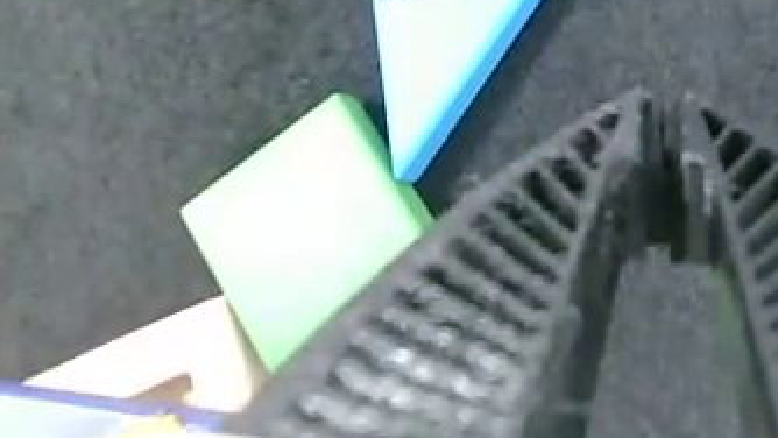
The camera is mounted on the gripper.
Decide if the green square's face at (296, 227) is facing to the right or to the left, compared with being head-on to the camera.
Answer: To the left
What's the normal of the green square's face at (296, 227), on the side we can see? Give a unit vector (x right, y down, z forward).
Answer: [-0.44, -0.01, -0.90]
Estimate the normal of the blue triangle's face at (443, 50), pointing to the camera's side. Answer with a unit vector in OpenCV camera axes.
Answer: [-0.43, 0.00, -0.90]
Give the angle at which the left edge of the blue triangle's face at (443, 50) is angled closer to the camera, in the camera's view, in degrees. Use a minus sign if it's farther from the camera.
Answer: -23
